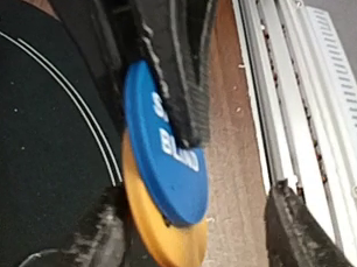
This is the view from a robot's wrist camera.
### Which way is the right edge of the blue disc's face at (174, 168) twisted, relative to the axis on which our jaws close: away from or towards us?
Away.

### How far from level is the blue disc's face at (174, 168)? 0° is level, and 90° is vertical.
47 degrees.

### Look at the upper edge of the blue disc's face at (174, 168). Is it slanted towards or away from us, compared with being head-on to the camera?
Away.

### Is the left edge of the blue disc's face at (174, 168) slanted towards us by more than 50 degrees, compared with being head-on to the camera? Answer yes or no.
Yes.

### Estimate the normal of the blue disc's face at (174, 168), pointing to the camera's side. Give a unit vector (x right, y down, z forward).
[0.89, -0.22, -0.39]

